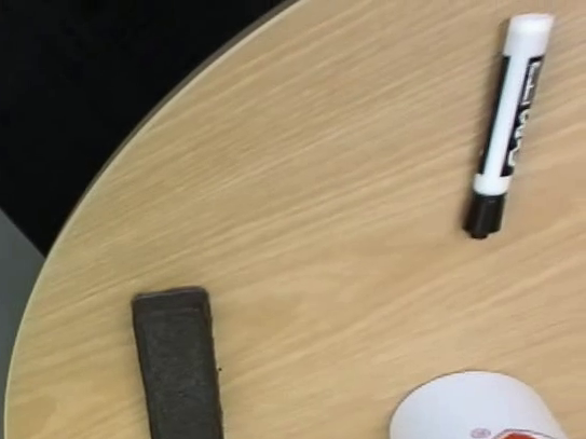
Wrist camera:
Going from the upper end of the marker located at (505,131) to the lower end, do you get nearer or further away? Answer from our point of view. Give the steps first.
Ends: lower (477,238); upper (536,14)
Axis, upper to lower (right, down, forward): (-0.08, 0.94, 0.34)
Result: Further away.
